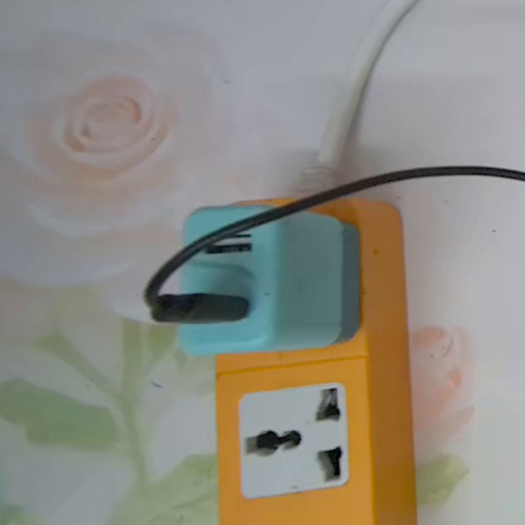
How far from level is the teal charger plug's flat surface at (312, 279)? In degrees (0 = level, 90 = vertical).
89 degrees.
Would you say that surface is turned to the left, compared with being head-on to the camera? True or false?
False.
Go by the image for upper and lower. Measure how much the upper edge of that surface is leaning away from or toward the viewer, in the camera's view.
Away from the viewer by 3 degrees.
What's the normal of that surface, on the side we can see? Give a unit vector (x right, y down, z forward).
x=0.84, y=-0.03, z=-0.54
